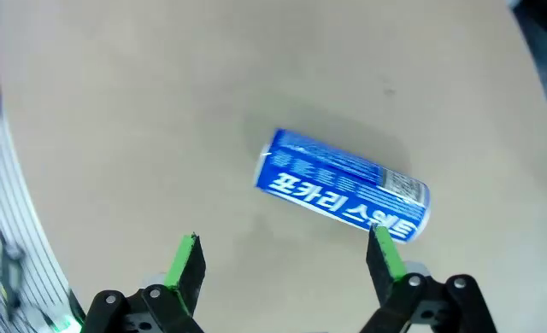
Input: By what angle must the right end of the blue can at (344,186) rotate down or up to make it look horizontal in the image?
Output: turn it 19° up
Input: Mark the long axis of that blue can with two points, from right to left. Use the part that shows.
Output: (429,216) and (260,156)
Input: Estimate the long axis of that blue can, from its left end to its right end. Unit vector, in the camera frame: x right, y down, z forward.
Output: [0.94, 0.34, -0.05]
